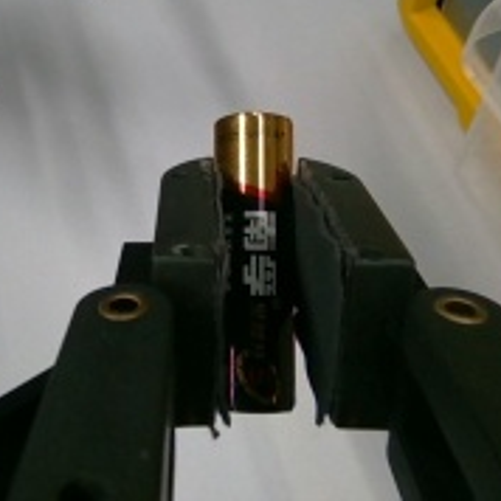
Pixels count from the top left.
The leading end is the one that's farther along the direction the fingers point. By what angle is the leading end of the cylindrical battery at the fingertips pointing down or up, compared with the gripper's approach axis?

Up by 53°.

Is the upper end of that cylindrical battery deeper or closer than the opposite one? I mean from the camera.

Deeper.

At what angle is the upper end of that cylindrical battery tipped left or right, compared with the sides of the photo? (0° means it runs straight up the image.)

Left by 1°.

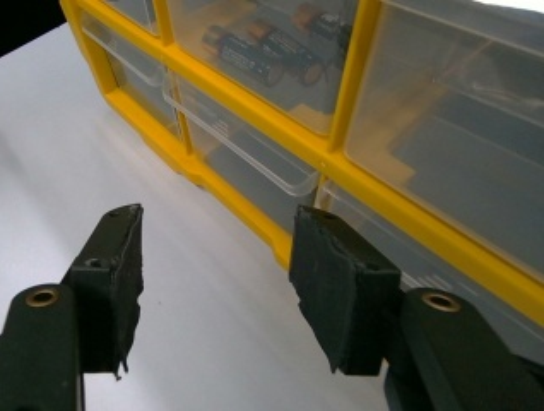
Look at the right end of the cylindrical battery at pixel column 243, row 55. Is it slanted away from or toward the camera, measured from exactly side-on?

Toward the camera.

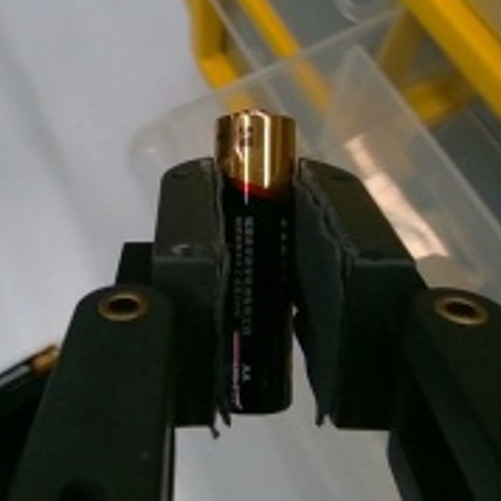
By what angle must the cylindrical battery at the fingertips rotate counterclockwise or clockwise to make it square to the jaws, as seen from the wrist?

0°.

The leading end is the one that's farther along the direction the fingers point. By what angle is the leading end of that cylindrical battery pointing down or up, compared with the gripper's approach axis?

Up by 62°.

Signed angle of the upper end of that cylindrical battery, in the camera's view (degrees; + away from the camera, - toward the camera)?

2

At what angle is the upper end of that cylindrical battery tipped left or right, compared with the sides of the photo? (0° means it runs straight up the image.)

Left by 1°.

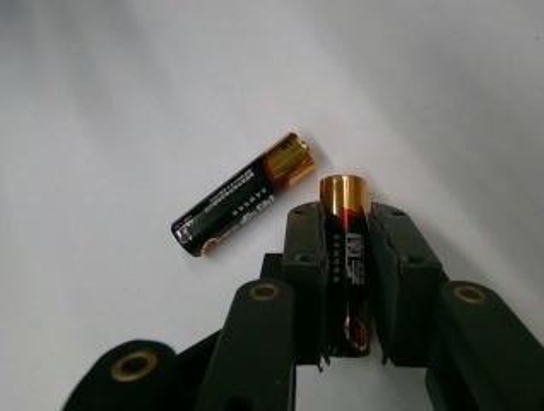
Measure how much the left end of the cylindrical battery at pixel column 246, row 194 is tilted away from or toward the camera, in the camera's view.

Away from the camera by 5°.

